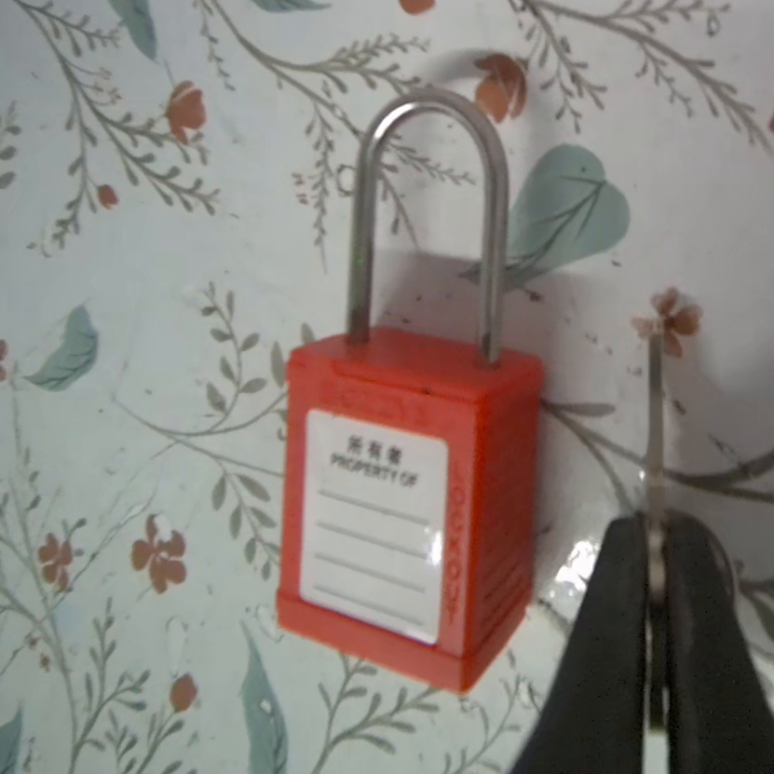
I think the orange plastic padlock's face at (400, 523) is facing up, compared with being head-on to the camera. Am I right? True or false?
False
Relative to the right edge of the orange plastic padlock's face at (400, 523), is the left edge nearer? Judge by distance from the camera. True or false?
False
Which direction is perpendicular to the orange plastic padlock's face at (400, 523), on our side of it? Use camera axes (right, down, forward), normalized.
x=-0.63, y=0.26, z=-0.73
